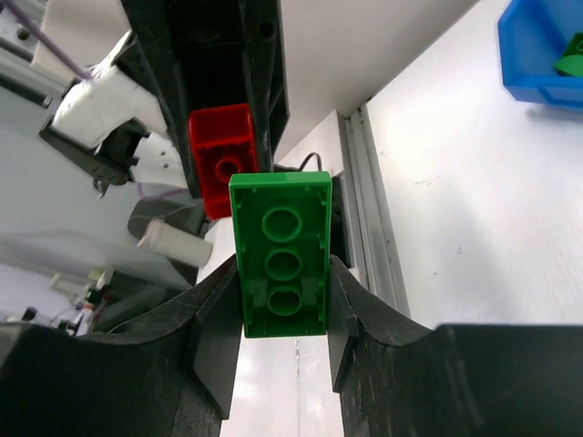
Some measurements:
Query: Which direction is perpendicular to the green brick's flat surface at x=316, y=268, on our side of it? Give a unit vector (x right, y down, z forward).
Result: x=0.08, y=0.43, z=-0.90
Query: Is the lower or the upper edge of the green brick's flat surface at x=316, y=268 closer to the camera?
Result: the upper edge
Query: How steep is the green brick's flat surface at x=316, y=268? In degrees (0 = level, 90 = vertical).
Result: 78°
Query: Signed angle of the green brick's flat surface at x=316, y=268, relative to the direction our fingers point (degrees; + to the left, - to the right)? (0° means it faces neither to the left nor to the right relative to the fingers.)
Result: -7
